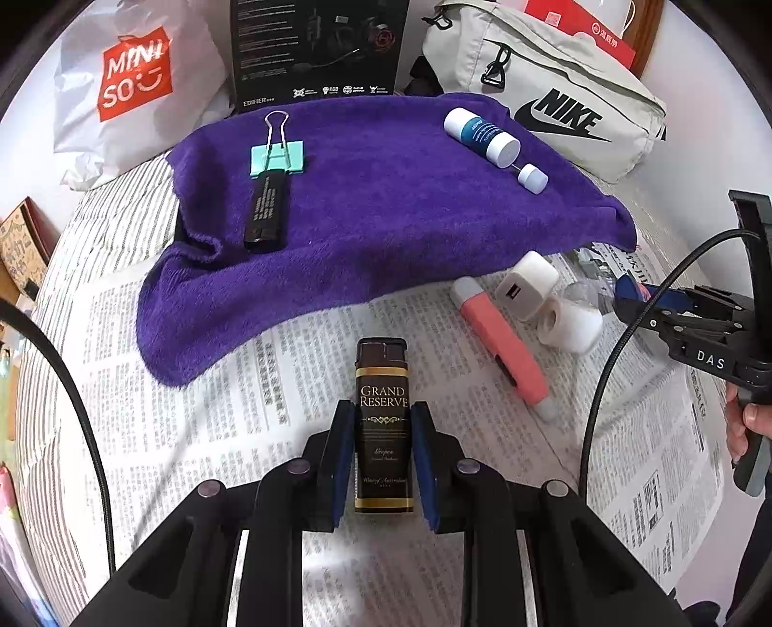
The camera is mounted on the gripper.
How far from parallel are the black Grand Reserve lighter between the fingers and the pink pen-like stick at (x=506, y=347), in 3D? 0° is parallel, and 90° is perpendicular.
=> 28°
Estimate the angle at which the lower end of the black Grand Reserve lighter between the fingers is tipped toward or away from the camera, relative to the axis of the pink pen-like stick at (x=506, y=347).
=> 2° toward the camera
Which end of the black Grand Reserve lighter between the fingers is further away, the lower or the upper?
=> the upper end
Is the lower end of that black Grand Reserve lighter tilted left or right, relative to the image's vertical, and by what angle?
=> 1° left
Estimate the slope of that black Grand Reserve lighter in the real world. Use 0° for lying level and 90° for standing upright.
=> 4°
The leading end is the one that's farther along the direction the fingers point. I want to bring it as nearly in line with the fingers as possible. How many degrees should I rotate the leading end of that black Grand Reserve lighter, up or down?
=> turn it 48° down
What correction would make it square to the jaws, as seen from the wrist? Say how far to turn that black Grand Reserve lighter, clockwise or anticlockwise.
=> turn it 1° anticlockwise
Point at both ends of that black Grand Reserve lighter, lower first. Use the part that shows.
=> (x=382, y=513) and (x=384, y=337)
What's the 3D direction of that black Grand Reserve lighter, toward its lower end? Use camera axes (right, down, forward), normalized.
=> x=0.00, y=0.86, z=-0.51
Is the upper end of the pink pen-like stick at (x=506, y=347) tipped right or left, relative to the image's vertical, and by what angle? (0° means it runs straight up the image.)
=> 34° left
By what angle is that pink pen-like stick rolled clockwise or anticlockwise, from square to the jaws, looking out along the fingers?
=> 34° anticlockwise
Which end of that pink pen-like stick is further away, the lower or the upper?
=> the upper end
